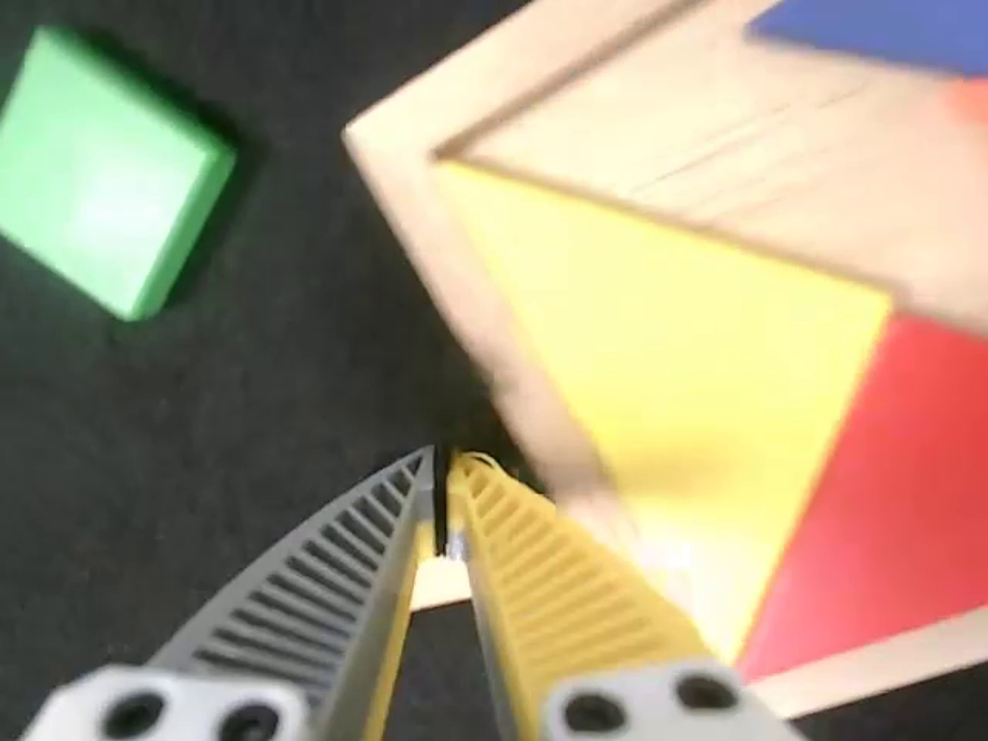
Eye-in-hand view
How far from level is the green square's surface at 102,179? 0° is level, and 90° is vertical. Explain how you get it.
Normal (right, down, forward): [-0.16, 0.27, -0.95]
Up: [-0.19, 0.25, -0.95]
Result: 2°.

